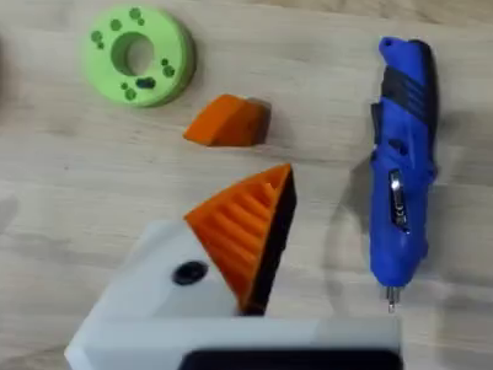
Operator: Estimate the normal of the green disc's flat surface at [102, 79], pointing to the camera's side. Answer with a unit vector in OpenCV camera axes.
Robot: [-0.33, 0.08, -0.94]
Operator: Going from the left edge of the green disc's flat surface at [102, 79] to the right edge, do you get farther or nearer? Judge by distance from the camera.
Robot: Nearer
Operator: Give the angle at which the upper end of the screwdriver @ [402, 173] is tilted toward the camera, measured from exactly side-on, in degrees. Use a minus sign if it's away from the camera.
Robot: 0
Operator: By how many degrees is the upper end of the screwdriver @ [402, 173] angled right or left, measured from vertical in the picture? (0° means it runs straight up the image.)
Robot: 4 degrees right
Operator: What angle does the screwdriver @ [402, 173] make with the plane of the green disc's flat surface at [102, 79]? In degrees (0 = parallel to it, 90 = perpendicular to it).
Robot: 3 degrees
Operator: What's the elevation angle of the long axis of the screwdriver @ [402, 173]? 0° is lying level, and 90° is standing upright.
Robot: 3 degrees
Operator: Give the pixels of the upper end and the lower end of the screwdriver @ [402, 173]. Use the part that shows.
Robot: [411, 38] and [392, 311]
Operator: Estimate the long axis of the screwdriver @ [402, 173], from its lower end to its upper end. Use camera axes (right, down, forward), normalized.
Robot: [0.07, -1.00, -0.05]
